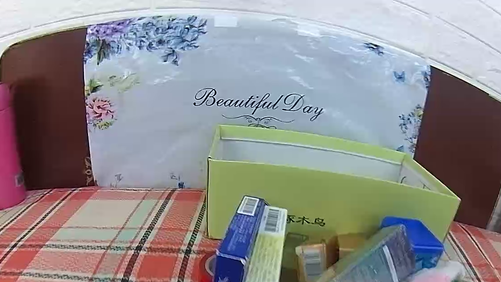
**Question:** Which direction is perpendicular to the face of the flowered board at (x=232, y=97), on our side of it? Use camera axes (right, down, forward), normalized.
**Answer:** [0.03, 0.22, -0.98]

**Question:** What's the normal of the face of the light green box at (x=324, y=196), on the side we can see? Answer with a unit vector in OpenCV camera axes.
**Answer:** [0.02, 0.29, -0.96]

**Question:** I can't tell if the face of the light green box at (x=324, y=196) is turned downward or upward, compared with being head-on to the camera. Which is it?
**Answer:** downward

